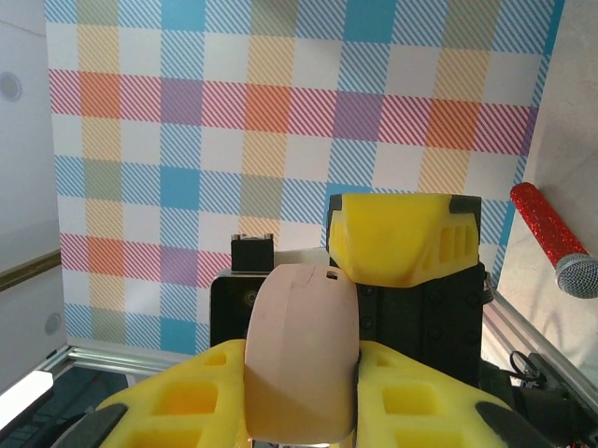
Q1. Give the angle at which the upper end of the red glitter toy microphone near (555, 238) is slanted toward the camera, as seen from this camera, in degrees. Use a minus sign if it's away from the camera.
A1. -51

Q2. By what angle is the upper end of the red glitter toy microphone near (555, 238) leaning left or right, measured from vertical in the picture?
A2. 33 degrees left

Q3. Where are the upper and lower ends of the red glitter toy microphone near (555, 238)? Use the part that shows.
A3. (519, 183) and (594, 298)

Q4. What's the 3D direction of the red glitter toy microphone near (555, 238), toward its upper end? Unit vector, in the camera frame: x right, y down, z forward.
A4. [0.20, -0.54, 0.82]

